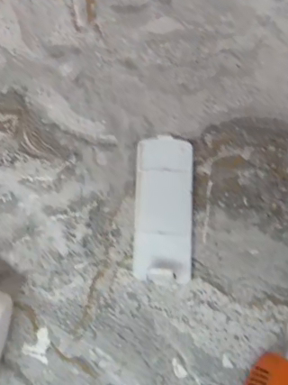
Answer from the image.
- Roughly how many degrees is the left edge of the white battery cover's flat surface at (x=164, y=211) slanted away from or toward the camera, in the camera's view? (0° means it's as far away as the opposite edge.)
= away by 5°
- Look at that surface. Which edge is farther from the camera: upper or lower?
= upper
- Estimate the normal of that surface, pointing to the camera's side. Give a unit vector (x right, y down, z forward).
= x=-0.12, y=-0.20, z=-0.97
